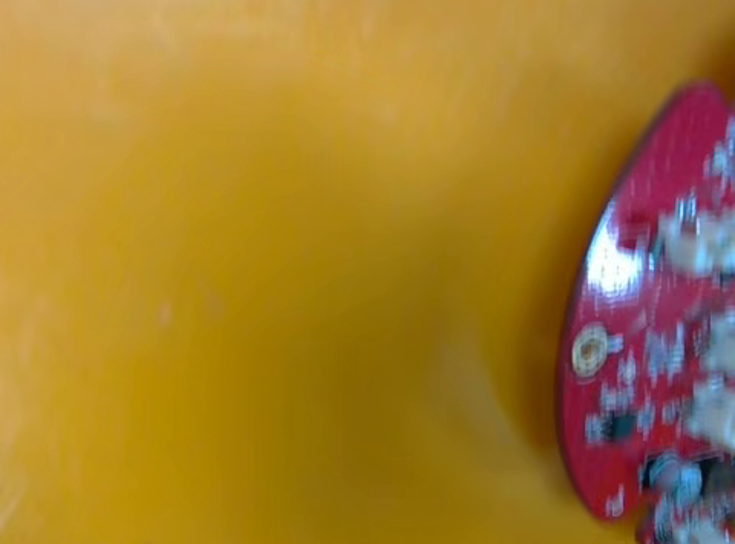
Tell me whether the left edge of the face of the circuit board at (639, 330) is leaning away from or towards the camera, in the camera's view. towards
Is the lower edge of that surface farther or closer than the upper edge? farther
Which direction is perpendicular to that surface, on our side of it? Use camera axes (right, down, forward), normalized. [0.19, 0.22, -0.96]
